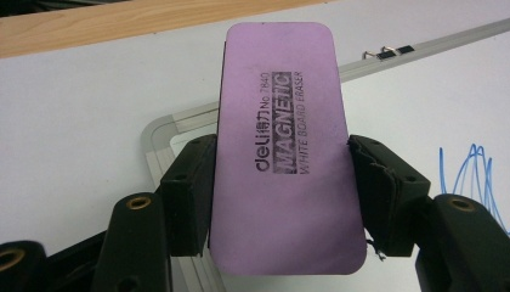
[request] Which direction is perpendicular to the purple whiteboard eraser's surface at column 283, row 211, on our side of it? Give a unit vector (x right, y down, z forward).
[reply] [-0.05, -0.38, -0.92]
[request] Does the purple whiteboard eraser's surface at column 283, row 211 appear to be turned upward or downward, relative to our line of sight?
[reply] upward
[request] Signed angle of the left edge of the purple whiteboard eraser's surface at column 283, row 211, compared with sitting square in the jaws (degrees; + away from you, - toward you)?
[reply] 3
